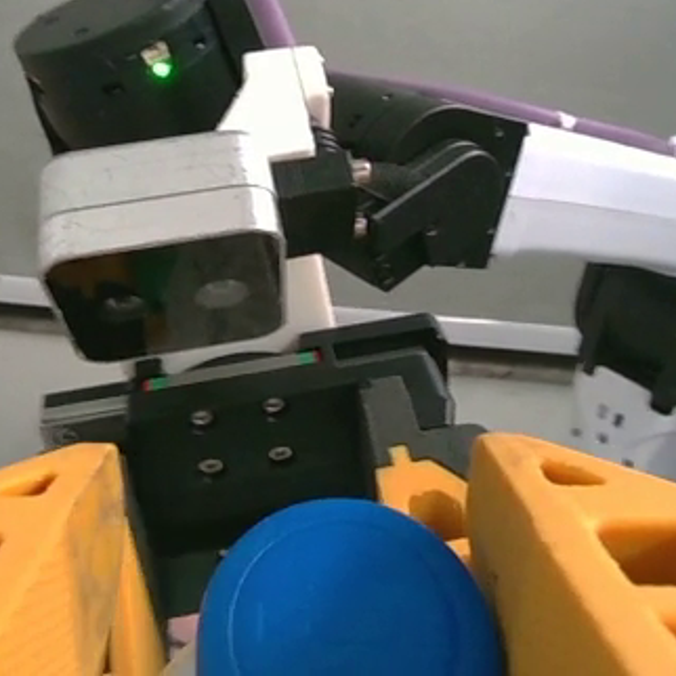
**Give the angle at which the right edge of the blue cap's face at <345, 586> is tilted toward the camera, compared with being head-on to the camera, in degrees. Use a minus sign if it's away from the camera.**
-2

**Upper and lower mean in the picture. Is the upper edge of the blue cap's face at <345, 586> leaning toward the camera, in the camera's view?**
no

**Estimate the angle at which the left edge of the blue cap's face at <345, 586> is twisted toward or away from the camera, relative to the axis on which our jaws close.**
0°

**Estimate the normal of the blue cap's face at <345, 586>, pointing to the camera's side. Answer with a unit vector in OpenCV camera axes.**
(0.02, -0.56, -0.83)

